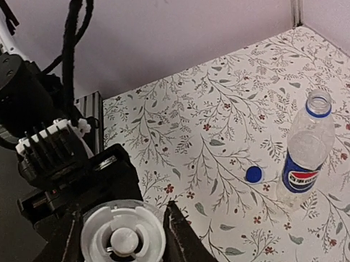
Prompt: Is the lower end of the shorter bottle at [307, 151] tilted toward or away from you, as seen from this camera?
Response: Away

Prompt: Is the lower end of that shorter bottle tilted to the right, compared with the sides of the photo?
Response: No

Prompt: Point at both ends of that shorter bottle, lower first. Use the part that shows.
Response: [285, 209] and [321, 90]

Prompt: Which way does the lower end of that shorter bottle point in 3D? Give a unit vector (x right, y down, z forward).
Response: x=0.17, y=0.71, z=0.69

